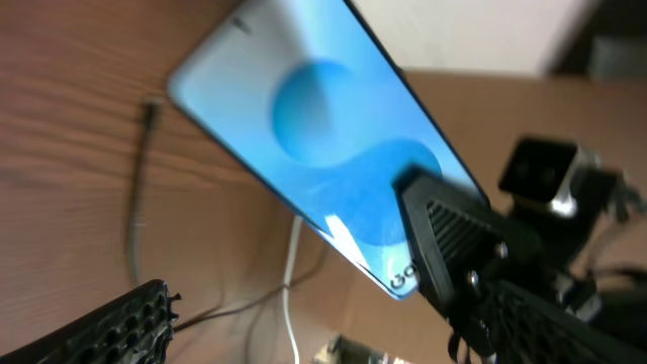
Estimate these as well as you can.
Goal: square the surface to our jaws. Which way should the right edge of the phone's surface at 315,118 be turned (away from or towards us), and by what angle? turn it towards us by 17°
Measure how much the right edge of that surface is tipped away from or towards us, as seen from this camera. away by 15°
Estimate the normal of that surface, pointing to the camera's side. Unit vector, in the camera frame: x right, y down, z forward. x=0.28, y=0.30, z=-0.91
